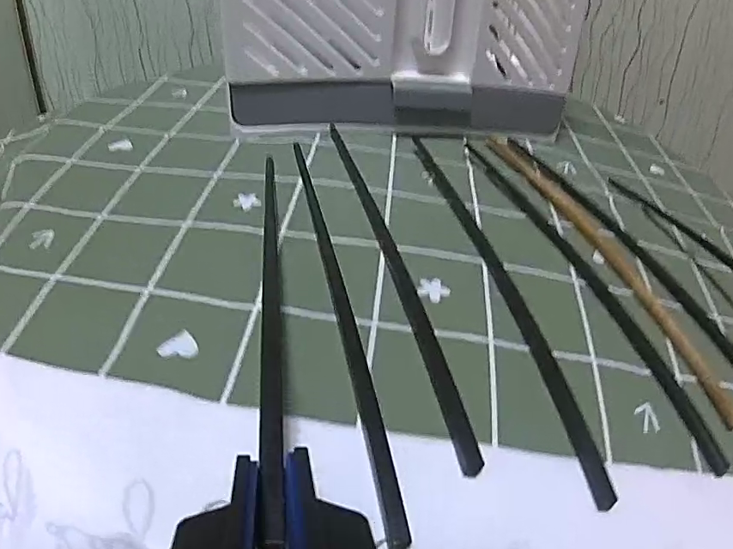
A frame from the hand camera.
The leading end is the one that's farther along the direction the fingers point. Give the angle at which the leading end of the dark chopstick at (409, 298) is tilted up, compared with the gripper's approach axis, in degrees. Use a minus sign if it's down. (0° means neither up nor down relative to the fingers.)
34
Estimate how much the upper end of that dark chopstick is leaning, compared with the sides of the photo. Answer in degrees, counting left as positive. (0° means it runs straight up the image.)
22
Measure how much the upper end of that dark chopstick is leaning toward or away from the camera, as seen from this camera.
away by 47 degrees
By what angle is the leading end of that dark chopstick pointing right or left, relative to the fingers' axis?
left by 8 degrees
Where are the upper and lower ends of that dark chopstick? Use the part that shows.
(331, 125) and (476, 475)
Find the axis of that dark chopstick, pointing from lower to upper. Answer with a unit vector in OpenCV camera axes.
[-0.24, -0.67, 0.70]
